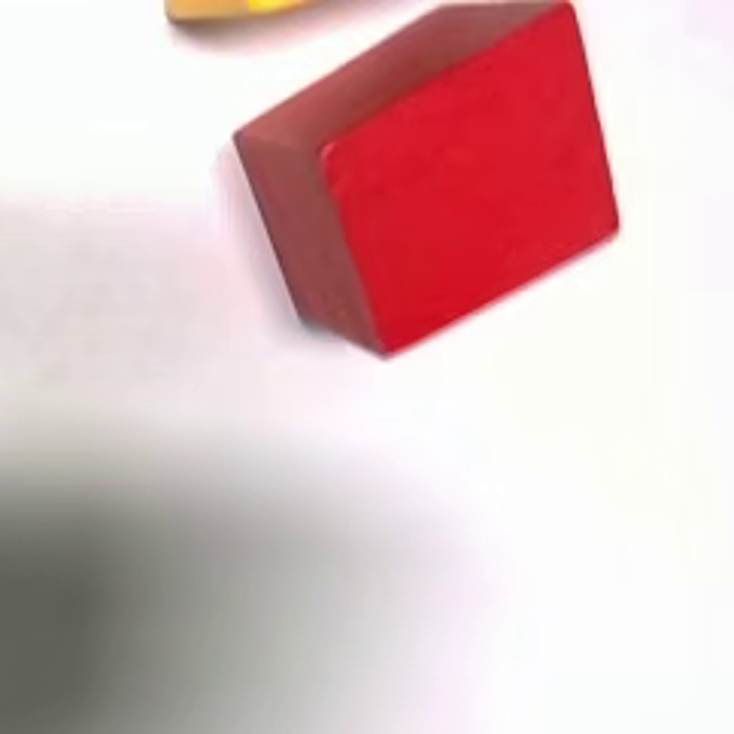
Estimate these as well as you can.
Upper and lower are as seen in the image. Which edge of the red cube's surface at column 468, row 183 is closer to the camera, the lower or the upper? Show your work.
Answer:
Normal (right, down, forward): [0.40, 0.28, -0.87]
Result: the upper edge
